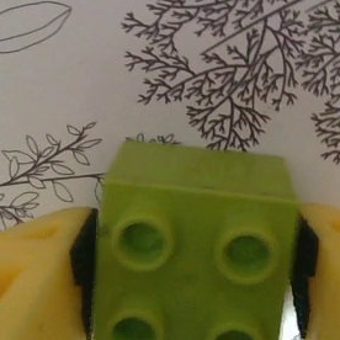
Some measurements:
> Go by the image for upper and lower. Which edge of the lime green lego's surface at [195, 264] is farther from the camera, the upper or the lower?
The lower edge.
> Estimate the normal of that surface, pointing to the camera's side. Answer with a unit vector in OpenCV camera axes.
(-0.09, 0.35, -0.93)
